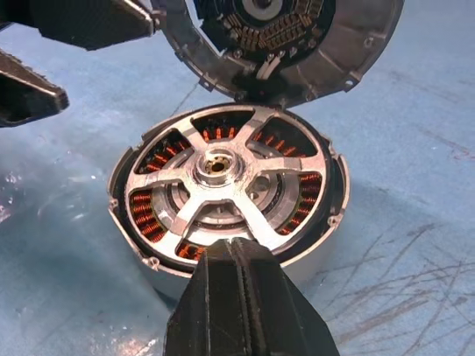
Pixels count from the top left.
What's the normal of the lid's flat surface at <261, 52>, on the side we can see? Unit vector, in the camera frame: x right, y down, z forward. (-0.37, 0.67, -0.64)
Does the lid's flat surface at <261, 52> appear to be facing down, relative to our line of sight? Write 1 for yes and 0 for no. 1
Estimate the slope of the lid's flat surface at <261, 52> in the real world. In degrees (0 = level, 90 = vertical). 89 degrees
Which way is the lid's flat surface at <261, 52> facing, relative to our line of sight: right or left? Left
